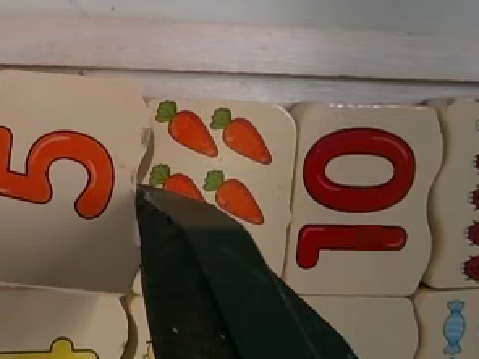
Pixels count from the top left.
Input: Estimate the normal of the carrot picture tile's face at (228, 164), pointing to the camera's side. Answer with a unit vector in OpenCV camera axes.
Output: [0.40, 0.16, -0.90]
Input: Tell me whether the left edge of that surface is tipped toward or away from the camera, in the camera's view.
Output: Toward.
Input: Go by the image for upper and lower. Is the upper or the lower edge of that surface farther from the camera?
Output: Lower.
